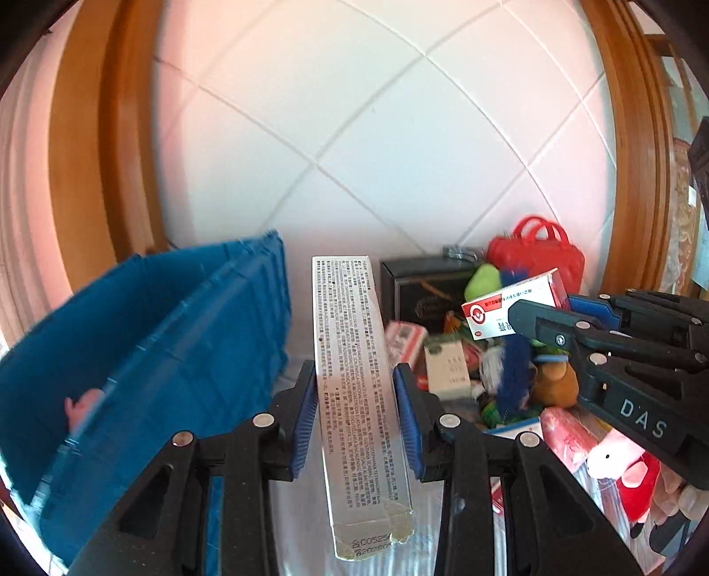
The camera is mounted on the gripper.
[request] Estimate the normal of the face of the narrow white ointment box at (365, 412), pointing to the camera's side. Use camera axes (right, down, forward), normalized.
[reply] x=0.05, y=-0.68, z=-0.73
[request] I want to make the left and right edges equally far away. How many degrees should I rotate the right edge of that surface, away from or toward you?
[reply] turn it 5 deg toward me
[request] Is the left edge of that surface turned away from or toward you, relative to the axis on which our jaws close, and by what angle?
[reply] 2 deg toward
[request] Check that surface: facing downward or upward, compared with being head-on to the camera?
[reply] up
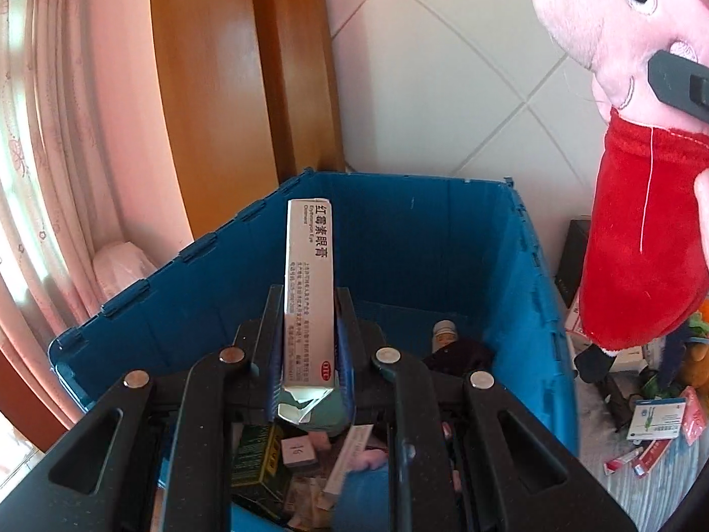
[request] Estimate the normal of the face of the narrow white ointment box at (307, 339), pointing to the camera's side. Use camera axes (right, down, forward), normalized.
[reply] x=0.20, y=-0.41, z=-0.89
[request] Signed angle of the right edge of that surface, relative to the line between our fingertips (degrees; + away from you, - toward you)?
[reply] 3
